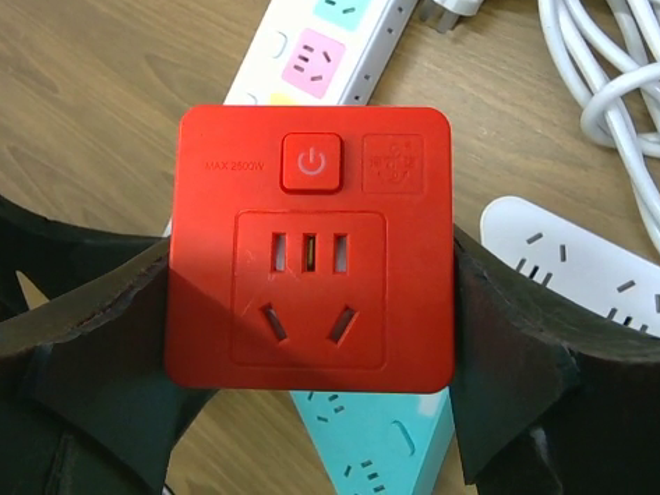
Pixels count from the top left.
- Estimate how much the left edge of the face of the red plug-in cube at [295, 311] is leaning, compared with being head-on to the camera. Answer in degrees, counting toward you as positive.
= -7
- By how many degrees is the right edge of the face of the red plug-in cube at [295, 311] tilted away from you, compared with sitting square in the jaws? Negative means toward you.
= -2
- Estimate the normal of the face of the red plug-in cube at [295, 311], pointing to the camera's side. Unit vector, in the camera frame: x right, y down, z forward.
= x=-0.05, y=-0.06, z=-1.00
